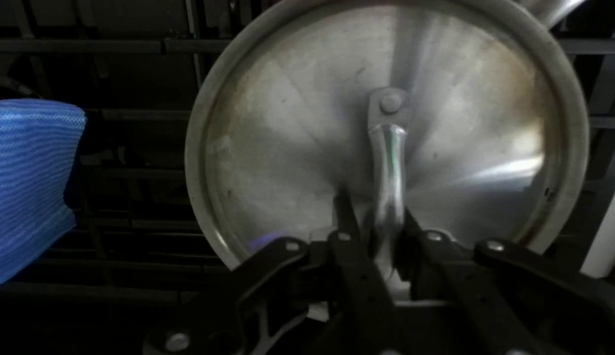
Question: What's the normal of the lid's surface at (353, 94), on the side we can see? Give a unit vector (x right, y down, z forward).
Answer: x=-0.11, y=0.32, z=-0.94

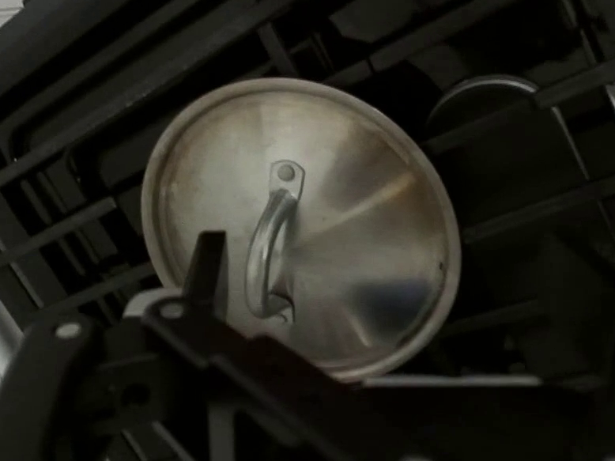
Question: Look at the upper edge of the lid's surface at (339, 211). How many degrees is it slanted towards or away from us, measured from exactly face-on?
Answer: 24° towards us

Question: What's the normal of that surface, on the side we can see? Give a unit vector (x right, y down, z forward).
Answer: x=-0.26, y=0.43, z=-0.86

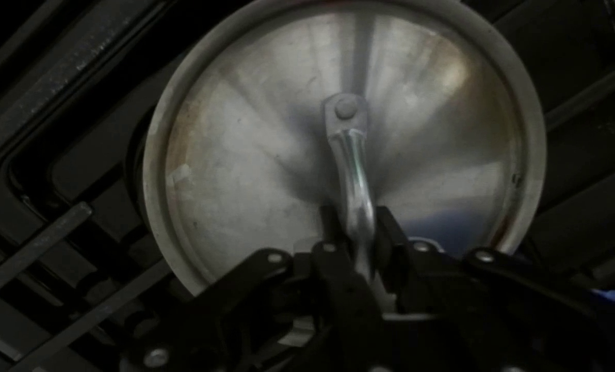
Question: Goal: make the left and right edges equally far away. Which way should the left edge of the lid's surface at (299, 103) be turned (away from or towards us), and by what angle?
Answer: 0°

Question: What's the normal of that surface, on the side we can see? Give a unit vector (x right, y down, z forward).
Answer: x=0.02, y=0.24, z=-0.97

